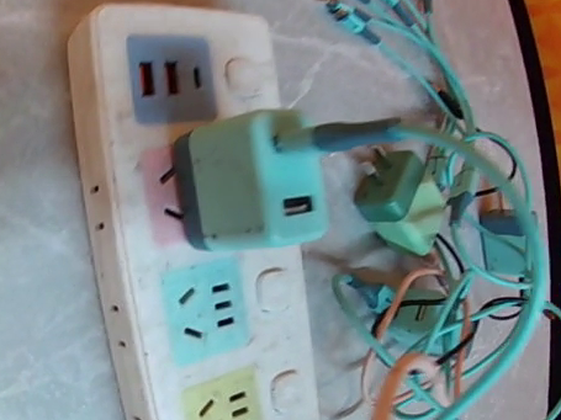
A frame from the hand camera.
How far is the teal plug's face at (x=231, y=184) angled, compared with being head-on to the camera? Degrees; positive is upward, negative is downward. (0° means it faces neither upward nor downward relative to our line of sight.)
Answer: -6
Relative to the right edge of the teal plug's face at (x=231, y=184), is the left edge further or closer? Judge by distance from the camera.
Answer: Further.
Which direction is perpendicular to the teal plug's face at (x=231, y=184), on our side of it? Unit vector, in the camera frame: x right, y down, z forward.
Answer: x=-0.71, y=0.09, z=-0.70
